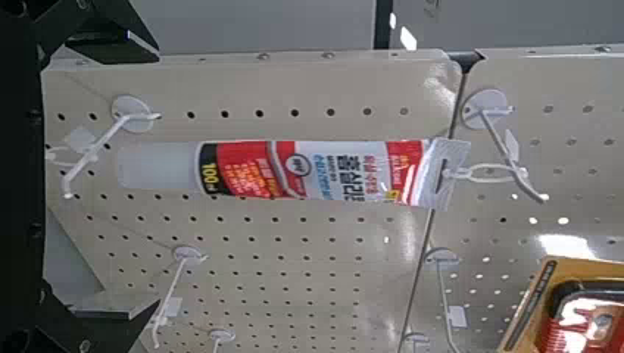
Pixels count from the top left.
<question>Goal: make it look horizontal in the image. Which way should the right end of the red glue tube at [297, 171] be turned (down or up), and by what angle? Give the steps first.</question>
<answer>Ends: right [467, 177]; left [118, 166]
Result: Turn it up by 2 degrees.</answer>
